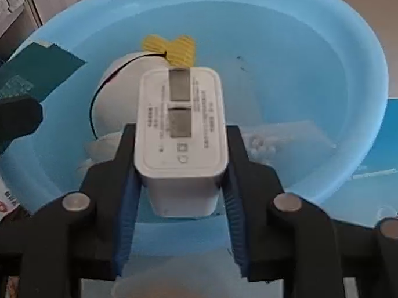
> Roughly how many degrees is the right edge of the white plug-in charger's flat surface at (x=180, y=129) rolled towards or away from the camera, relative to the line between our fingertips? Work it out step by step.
Normal (right, down, forward): [0.06, -0.40, -0.91]
Line between the fingertips: [1.00, -0.01, 0.05]
Result: Away by 1°.
